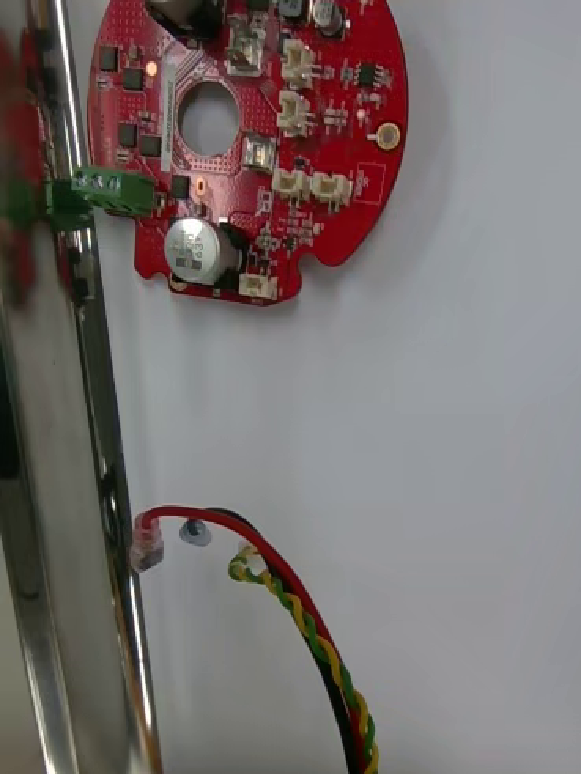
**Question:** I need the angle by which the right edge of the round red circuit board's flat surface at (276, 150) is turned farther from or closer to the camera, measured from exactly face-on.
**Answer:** 22° closer to the camera.

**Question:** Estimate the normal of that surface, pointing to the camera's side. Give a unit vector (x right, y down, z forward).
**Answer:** x=-0.35, y=0.07, z=-0.94

